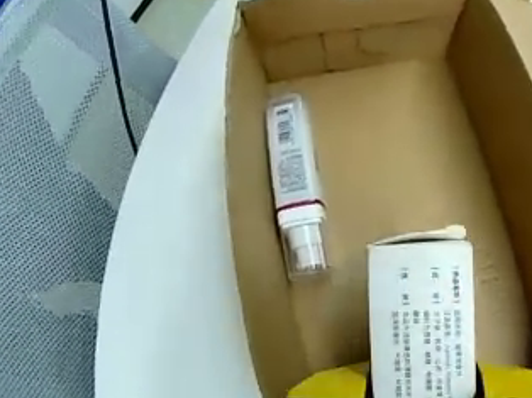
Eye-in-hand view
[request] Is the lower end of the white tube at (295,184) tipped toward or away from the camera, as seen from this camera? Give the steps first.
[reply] Ends: lower (310,273); upper (286,94)
Axis, upper to lower (right, down, forward): x=0.11, y=0.94, z=-0.31
Result: Toward
